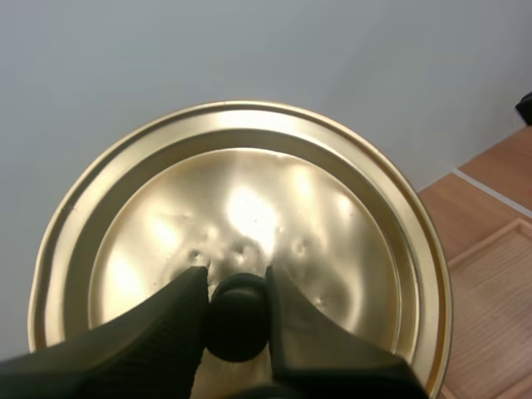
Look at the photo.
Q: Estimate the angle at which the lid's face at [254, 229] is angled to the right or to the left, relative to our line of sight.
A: 3° to the left
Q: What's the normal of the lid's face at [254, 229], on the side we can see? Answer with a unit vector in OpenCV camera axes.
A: (-0.02, -0.10, -0.99)
